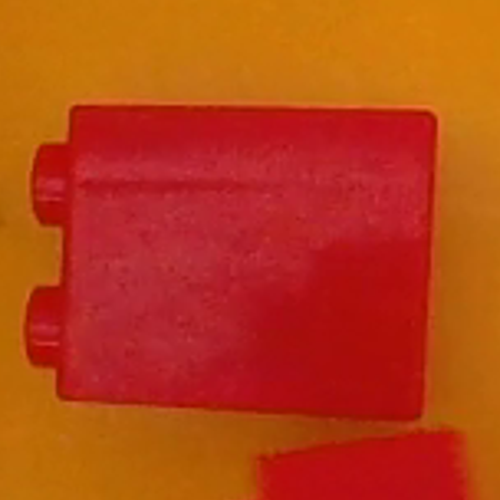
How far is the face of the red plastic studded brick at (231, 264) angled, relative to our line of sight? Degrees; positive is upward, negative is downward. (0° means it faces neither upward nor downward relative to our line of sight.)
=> 0
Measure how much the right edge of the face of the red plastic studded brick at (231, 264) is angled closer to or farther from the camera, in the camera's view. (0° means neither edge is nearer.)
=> closer by 5 deg
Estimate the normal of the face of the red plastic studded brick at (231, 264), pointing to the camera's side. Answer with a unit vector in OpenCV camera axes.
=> [-0.08, -0.01, -1.00]
